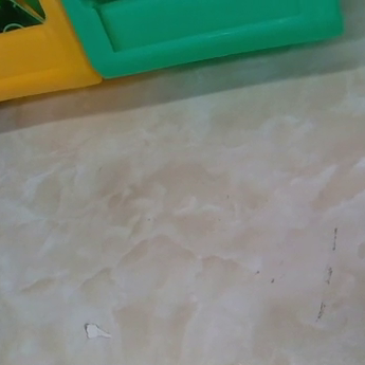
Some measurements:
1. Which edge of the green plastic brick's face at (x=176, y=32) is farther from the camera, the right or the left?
the left edge
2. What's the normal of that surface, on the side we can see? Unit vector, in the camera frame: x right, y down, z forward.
(-0.48, 0.32, -0.82)
